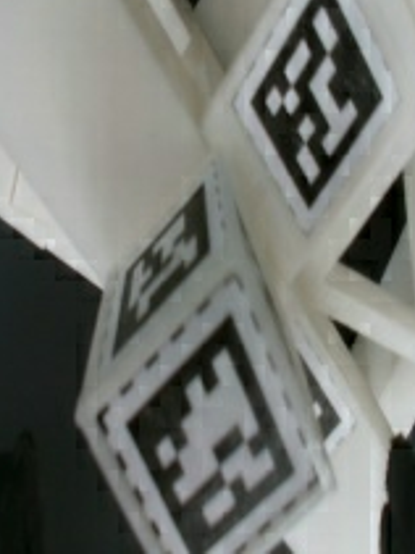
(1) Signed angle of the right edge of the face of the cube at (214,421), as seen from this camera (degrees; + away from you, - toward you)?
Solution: 6
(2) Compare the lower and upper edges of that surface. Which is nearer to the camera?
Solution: Upper.
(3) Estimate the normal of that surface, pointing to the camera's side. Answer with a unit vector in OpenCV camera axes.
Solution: x=0.07, y=0.41, z=-0.91
